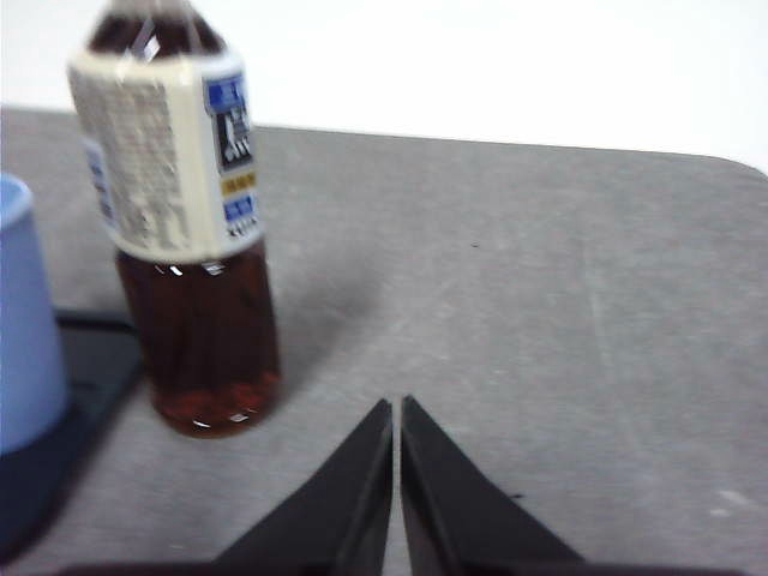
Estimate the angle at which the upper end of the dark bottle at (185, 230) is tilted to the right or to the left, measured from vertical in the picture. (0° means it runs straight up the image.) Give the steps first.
Ends: upper (139, 0); lower (226, 433)
Result: left by 11 degrees
